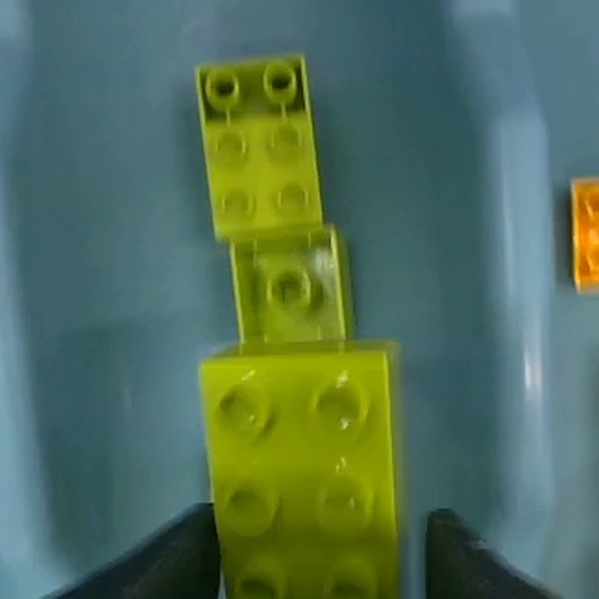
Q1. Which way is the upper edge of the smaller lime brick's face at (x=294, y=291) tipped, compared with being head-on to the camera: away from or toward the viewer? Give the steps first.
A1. Normal (right, down, forward): [-0.12, -0.14, -0.98]
Result: away from the viewer

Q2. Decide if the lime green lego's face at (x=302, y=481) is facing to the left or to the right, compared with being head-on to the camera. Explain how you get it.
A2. Normal (right, down, forward): [-0.20, 0.04, -0.98]
Result: to the left

